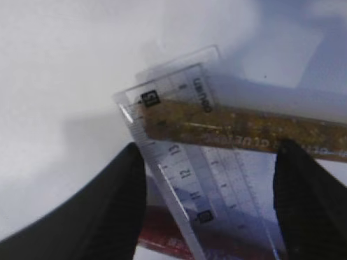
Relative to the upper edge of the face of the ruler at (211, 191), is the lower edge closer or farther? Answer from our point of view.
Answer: farther
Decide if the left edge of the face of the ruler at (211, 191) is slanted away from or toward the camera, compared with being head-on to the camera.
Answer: toward
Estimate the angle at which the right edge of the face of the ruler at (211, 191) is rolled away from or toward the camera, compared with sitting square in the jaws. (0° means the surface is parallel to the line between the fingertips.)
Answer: away by 17°
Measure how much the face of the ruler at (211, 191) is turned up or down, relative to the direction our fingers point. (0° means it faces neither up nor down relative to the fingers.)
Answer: up by 12°
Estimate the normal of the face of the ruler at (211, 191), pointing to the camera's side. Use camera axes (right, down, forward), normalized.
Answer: x=0.21, y=0.34, z=-0.92
